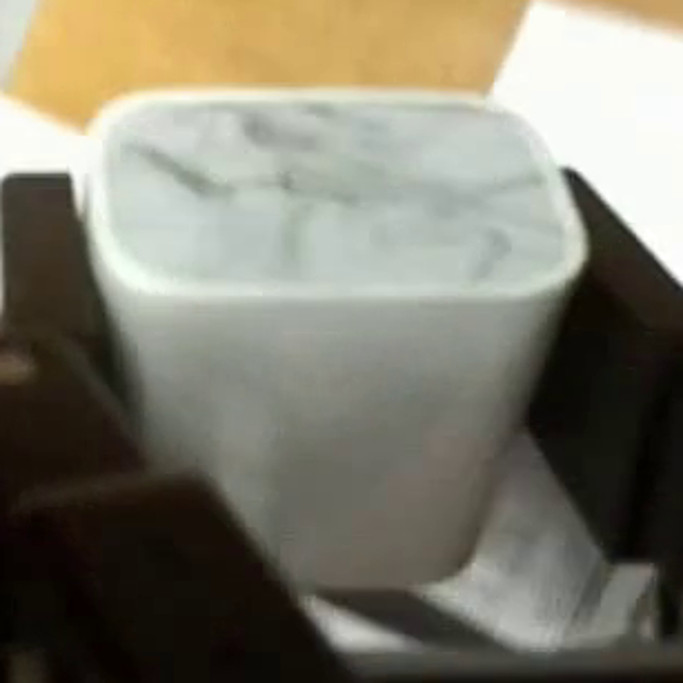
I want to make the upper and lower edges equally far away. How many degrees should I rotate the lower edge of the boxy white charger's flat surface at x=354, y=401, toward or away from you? turn it toward me by 45 deg
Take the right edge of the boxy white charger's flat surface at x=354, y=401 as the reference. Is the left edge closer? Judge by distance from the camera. yep
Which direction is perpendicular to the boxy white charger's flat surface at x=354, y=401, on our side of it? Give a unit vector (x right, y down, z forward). [0.18, 0.67, -0.72]
